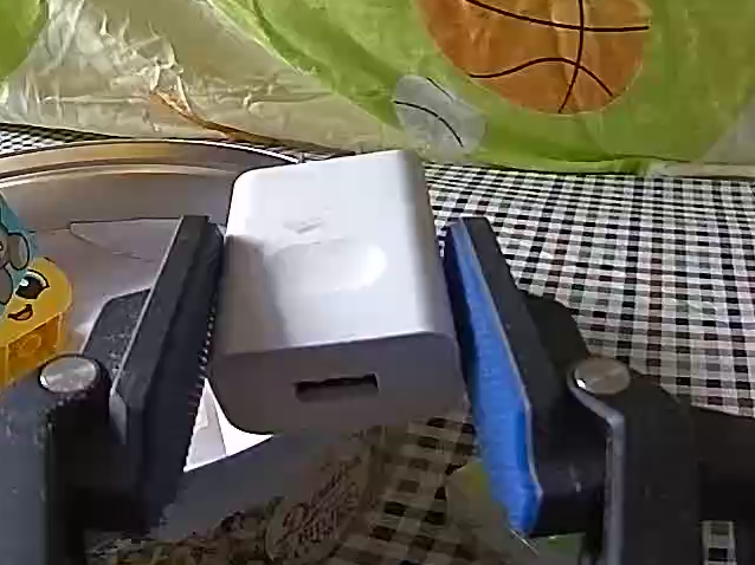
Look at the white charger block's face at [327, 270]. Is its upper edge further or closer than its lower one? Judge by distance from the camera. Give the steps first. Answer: Normal (right, down, forward): [-0.13, -0.60, -0.79]
Result: further
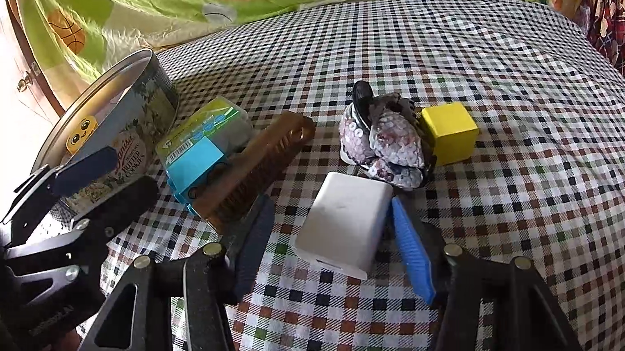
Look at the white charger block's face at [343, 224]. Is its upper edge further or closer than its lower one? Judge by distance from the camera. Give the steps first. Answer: Normal (right, down, forward): [-0.23, -0.57, -0.79]
Result: further
